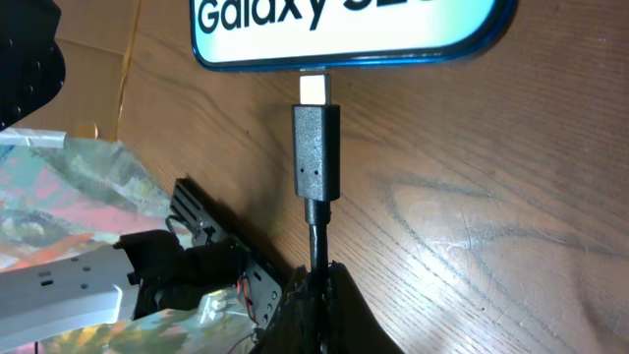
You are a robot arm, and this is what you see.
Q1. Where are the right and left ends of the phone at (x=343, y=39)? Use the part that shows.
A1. (x=509, y=36) and (x=191, y=42)

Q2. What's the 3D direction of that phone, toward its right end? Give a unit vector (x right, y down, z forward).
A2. [0.88, 0.18, -0.44]

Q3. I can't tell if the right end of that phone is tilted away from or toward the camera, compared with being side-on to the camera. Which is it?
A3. Toward.

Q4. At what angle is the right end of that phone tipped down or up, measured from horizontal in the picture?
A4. 1° up.

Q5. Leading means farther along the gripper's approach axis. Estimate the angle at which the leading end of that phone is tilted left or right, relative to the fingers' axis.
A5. 62° left.

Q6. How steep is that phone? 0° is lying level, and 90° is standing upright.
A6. 12°.

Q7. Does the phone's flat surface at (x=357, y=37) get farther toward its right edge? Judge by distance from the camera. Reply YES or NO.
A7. NO

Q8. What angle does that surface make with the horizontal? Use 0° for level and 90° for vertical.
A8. 15°.

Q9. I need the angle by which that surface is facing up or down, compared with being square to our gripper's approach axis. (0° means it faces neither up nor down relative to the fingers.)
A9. 13° up.

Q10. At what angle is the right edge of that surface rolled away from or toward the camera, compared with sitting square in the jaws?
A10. 27° toward.

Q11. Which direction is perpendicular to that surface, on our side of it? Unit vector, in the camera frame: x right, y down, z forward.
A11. [-0.46, 0.18, -0.87]

